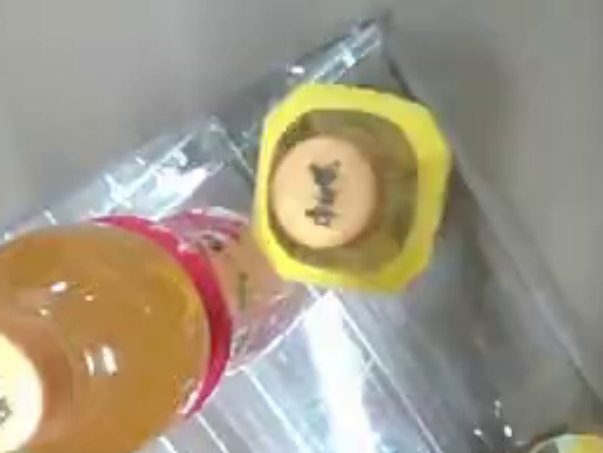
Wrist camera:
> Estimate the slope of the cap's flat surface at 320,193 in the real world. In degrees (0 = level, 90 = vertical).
4°
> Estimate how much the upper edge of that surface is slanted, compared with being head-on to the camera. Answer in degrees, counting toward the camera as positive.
1
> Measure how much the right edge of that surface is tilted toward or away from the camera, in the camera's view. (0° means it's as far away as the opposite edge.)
4° toward the camera
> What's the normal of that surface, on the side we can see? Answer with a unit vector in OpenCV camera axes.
(-0.09, 0.05, -0.99)
